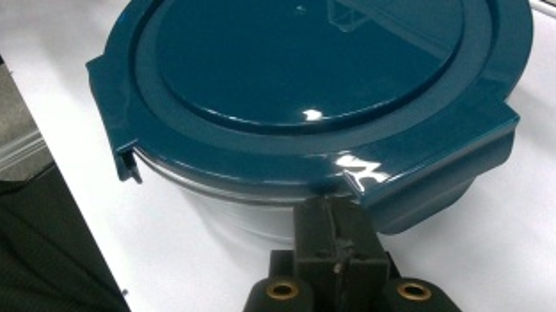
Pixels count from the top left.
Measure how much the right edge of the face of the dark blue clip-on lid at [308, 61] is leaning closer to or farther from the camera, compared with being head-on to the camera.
7 deg closer to the camera

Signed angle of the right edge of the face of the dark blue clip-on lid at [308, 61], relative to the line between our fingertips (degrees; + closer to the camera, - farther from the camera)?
8

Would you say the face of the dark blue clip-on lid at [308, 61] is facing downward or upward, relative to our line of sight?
upward

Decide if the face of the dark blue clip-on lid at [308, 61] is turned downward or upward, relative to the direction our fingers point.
upward

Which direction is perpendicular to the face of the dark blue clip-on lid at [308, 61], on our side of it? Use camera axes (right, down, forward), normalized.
x=-0.14, y=-0.54, z=-0.83

